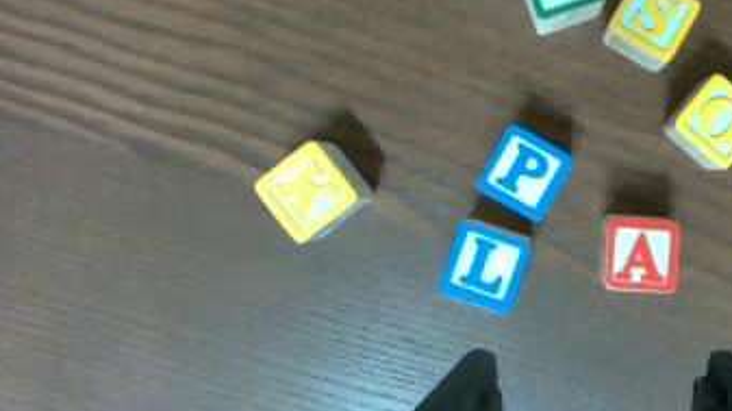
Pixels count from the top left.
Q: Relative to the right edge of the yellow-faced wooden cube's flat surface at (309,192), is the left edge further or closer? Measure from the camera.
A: Further.
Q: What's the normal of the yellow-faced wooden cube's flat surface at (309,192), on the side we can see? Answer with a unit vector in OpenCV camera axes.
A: (-0.22, 0.03, -0.97)
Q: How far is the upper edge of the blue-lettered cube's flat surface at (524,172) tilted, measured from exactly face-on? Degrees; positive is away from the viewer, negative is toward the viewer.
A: 0
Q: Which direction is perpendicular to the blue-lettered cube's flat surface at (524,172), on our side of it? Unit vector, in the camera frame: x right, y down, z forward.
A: (-0.23, 0.04, -0.97)
